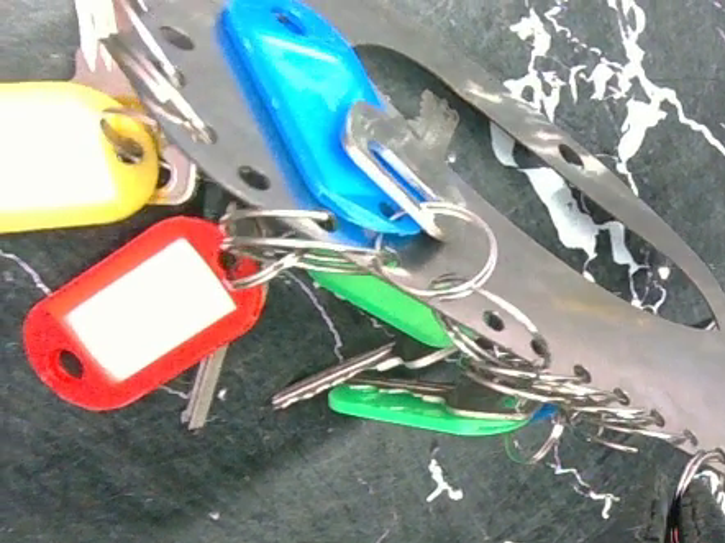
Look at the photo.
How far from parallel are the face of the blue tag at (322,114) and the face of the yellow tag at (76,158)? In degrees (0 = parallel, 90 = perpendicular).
37 degrees.

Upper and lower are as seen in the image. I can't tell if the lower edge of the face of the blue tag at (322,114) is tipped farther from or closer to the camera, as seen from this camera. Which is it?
Closer to the camera.

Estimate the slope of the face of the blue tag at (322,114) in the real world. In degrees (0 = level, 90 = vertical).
36 degrees.

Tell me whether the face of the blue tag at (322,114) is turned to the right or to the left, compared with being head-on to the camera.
To the right.

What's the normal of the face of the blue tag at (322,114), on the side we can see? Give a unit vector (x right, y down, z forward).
[0.26, -0.40, -0.88]

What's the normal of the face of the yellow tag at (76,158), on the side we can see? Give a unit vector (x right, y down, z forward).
[0.15, 0.21, -0.97]

